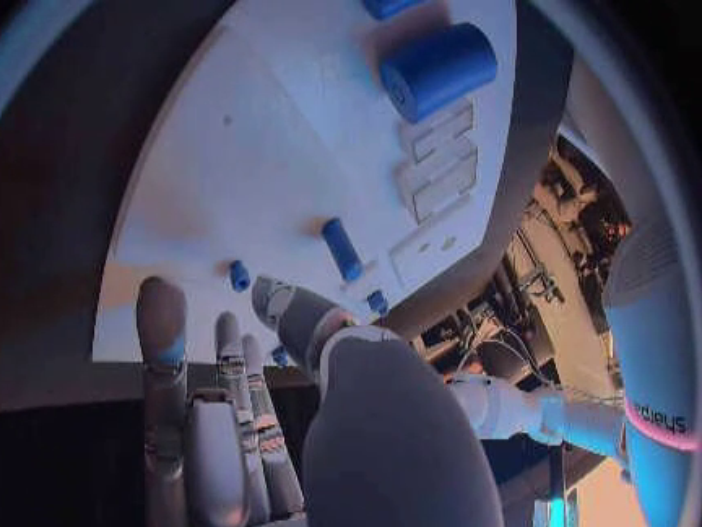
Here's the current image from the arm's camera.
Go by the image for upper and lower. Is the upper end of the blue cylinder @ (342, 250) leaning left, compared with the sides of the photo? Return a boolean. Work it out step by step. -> Ends: upper (327, 222); lower (356, 278)
Result: true
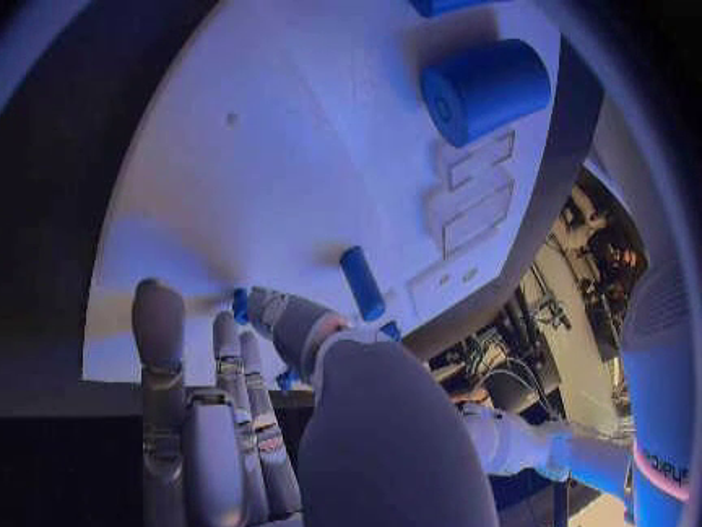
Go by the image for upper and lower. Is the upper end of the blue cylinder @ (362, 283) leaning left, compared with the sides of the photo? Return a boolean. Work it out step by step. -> Ends: upper (347, 250); lower (376, 317)
Result: true
